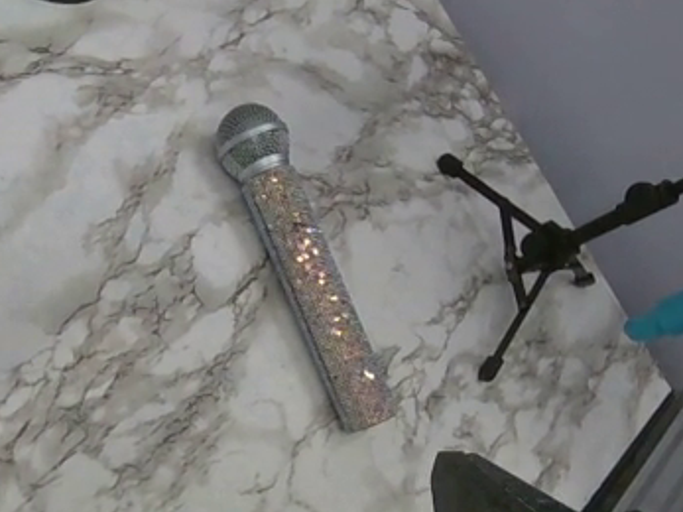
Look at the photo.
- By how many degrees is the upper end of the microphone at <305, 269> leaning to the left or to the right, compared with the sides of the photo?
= left by 24°
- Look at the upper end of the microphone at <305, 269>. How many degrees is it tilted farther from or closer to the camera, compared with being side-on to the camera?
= farther by 5°
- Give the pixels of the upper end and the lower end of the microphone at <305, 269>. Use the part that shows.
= <234, 108> and <374, 424>
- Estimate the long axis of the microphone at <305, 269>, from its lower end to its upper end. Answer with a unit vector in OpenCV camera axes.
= [-0.41, -0.91, 0.07]
